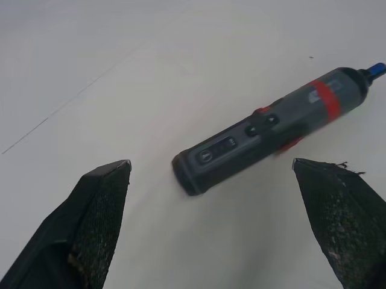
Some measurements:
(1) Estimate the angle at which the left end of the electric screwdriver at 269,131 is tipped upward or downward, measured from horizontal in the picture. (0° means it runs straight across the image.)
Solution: Down by 29°.
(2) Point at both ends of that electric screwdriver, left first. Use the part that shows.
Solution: 178,181 and 385,65
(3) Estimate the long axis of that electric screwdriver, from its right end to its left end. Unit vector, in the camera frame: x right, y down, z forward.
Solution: x=-0.87, y=0.49, z=-0.02
